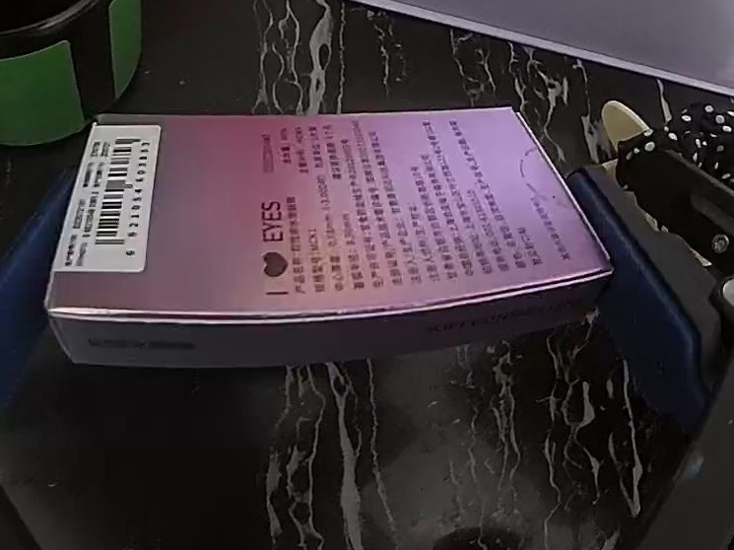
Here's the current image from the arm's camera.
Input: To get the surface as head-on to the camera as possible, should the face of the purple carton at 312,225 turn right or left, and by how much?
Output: turn it 4 deg left
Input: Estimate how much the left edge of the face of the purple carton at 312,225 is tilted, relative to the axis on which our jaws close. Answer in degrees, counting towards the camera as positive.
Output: 2
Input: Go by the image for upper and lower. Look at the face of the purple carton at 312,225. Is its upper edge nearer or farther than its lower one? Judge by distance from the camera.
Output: farther
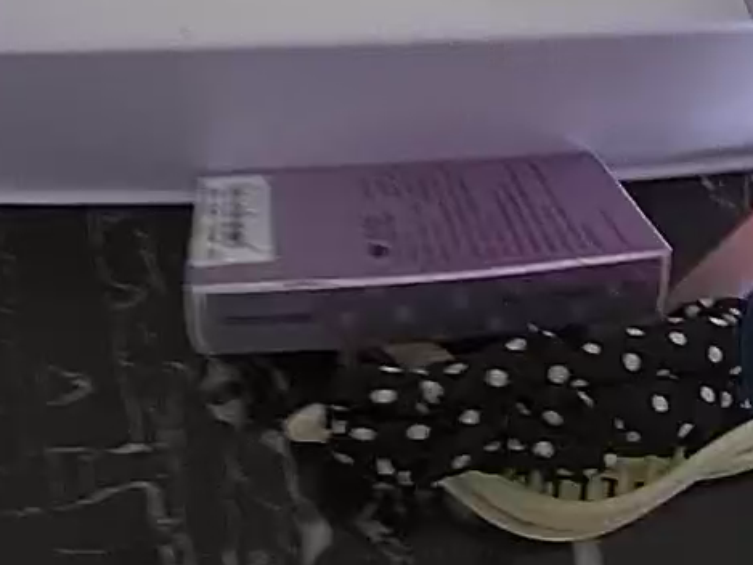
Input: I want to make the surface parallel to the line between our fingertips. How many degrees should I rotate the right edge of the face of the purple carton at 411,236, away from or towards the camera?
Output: turn it 2 deg away from the camera
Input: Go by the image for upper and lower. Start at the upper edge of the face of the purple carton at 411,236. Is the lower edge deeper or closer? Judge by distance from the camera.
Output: closer
